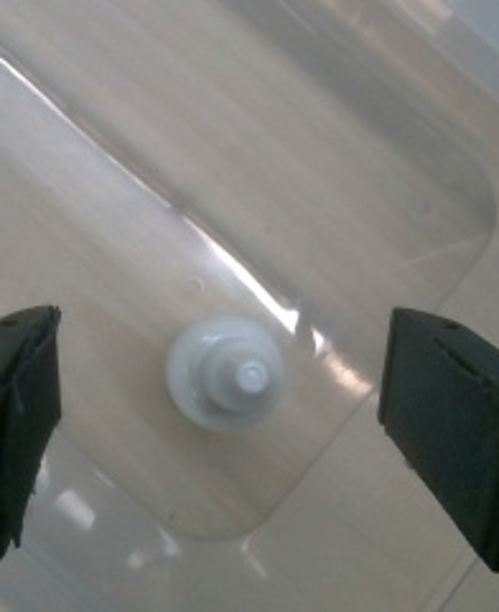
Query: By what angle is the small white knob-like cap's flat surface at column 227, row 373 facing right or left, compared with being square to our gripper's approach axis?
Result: 3° right
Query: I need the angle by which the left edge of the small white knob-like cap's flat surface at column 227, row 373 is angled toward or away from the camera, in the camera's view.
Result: 10° toward the camera
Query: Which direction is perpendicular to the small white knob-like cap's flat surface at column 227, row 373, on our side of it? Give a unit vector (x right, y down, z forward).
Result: [0.21, -0.09, -0.97]
